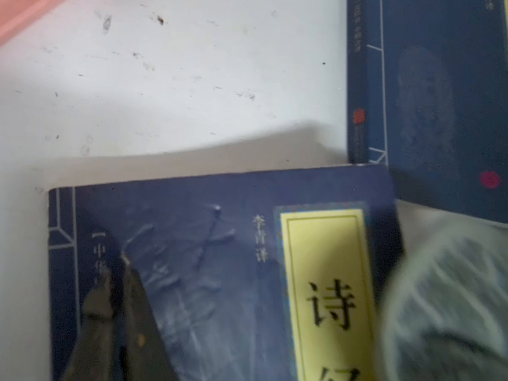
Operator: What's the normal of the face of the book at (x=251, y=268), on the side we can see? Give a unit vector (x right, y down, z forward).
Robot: [0.48, 0.01, -0.88]
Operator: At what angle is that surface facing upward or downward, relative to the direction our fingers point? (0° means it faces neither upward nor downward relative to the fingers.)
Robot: Upward by 38 deg
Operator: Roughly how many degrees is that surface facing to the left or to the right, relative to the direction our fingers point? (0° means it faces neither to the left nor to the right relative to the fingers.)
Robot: To the right by 5 deg
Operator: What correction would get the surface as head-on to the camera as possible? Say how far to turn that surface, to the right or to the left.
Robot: Turn it to the left by 28 deg
